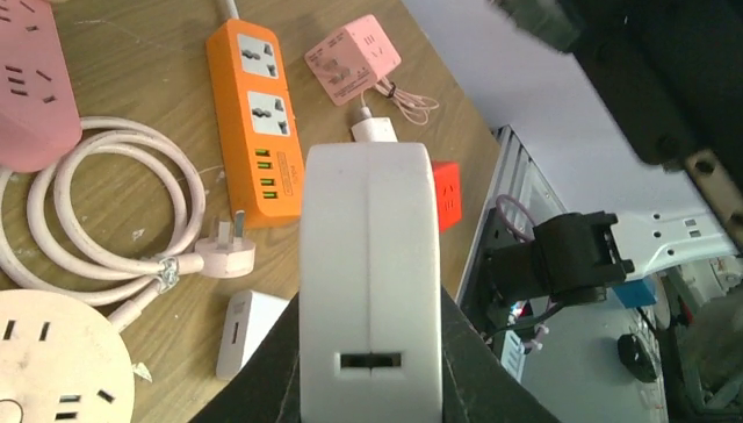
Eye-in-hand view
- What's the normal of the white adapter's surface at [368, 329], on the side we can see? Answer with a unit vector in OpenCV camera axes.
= [0.00, -0.02, -1.00]
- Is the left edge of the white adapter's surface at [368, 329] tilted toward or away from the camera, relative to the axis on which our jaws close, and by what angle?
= 0°
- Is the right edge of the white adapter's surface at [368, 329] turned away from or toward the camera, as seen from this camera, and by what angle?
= 0°
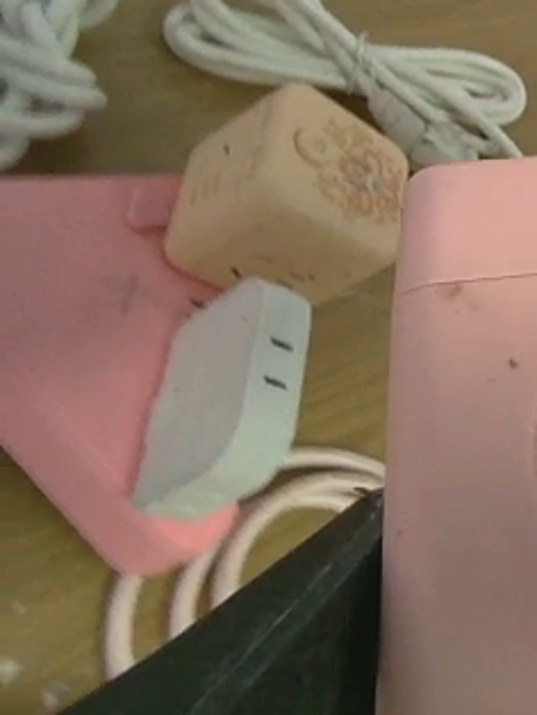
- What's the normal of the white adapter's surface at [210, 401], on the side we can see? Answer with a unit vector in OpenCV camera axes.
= [-0.81, -0.35, -0.46]
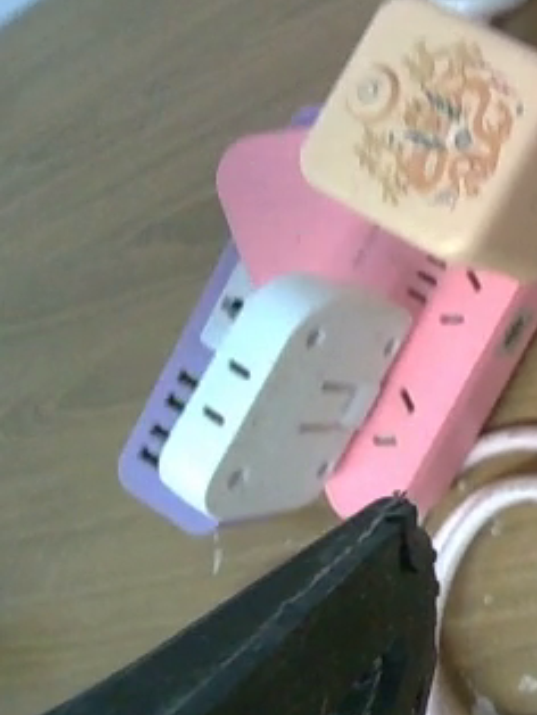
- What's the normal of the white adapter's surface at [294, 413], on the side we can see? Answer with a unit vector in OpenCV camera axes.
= [0.66, 0.48, -0.58]
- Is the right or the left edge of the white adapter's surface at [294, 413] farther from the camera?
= right
